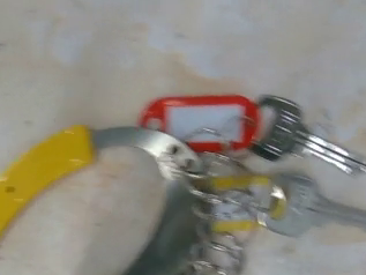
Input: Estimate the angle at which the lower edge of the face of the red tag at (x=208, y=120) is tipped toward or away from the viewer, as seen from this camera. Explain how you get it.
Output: Normal (right, down, forward): (0.05, -0.10, -0.99)
Result: 8 degrees toward the viewer.
